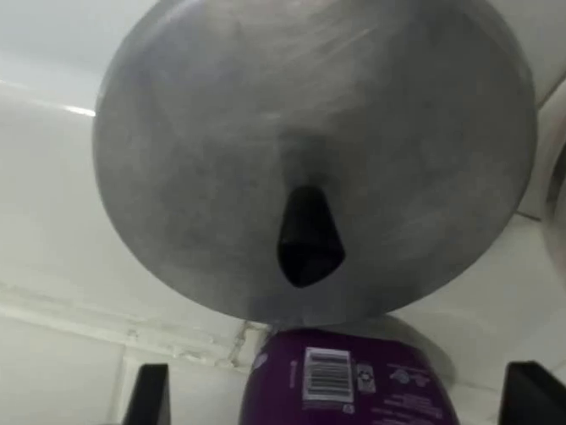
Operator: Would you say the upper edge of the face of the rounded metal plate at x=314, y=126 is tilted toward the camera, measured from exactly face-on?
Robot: Yes
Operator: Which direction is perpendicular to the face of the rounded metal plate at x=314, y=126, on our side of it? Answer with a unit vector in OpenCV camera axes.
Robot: x=-0.01, y=0.63, z=-0.77
